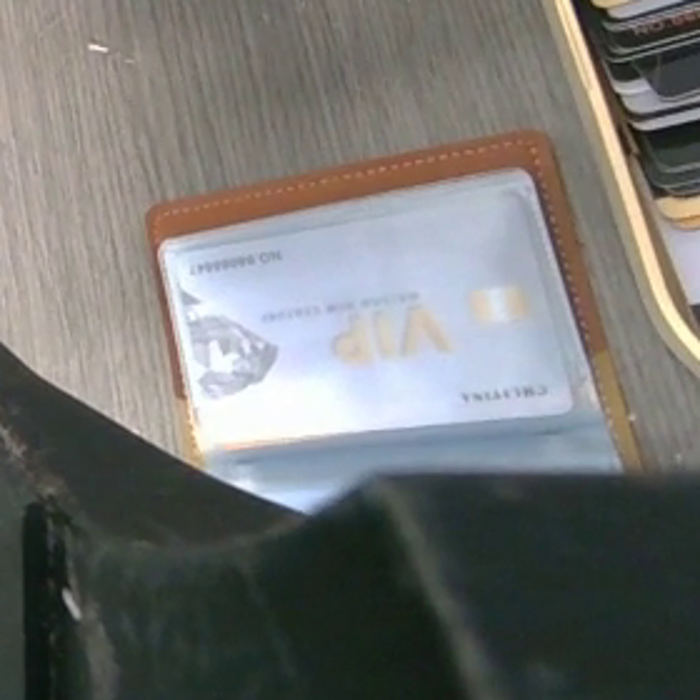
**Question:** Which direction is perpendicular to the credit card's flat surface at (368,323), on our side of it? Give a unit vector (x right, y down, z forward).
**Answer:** [-0.10, -0.07, -0.99]

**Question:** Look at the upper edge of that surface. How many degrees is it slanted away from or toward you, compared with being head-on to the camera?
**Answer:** 5° away from me

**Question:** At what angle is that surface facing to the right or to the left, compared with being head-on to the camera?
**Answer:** 5° to the left

